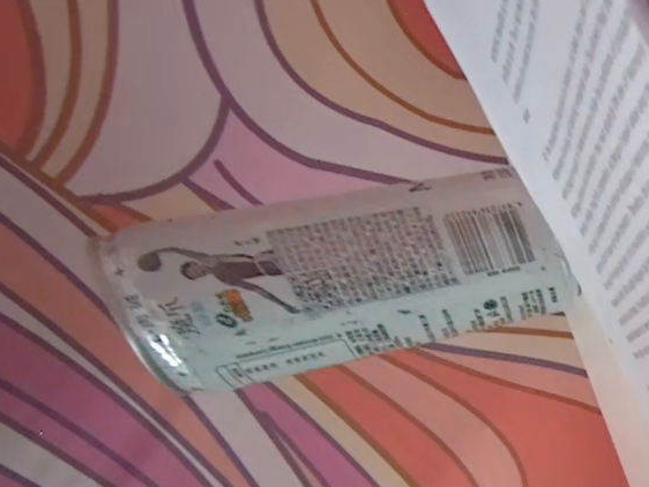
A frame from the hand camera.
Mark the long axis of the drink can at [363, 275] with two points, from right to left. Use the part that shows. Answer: [557, 235] and [120, 326]
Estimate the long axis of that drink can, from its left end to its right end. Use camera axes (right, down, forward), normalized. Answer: (0.95, -0.31, -0.08)
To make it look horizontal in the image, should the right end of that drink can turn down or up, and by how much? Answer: Turn it 12 degrees down
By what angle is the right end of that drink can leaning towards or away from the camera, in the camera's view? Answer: 4 degrees towards
